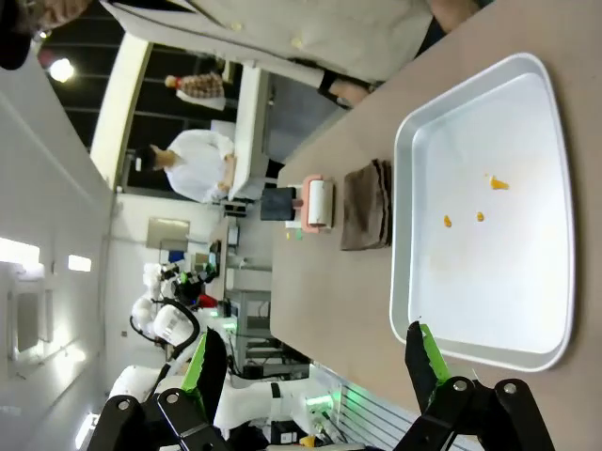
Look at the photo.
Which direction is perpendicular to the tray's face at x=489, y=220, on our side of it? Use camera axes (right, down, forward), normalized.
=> x=-0.93, y=-0.10, z=-0.36
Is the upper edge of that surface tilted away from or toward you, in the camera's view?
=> Away
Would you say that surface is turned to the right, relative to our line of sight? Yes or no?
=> No
